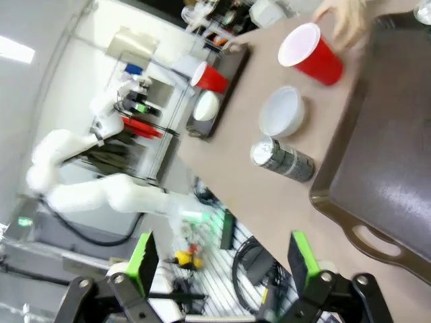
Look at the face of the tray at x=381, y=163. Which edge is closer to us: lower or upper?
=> lower
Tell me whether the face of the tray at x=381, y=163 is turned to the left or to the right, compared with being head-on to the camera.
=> left
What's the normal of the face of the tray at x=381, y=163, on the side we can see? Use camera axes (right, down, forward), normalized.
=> (-0.84, -0.30, -0.46)
